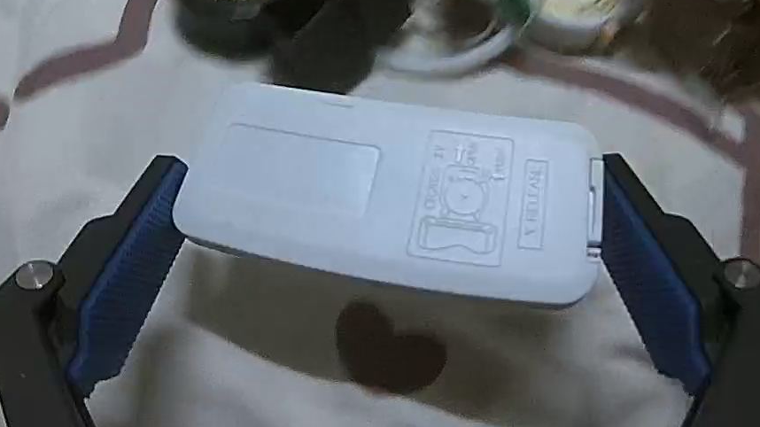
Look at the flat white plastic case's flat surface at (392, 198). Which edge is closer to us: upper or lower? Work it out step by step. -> Normal (right, down, forward): (-0.08, -0.29, -0.95)
Result: the lower edge
